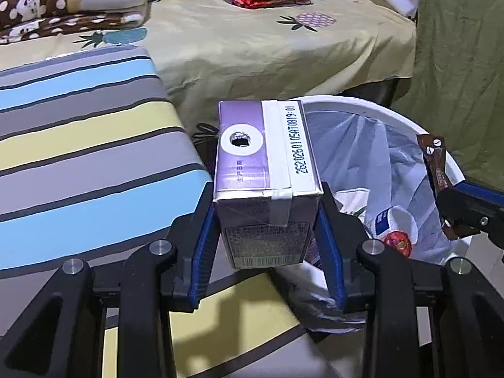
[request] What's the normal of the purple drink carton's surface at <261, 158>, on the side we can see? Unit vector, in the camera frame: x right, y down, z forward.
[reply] [0.01, -0.53, -0.84]
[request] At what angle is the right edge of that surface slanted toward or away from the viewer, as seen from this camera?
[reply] 2 deg away from the viewer
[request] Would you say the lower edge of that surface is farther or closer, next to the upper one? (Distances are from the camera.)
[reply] Closer
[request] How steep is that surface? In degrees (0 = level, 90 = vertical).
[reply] 9 deg
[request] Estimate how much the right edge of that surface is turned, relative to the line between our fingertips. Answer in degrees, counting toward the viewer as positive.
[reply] -2
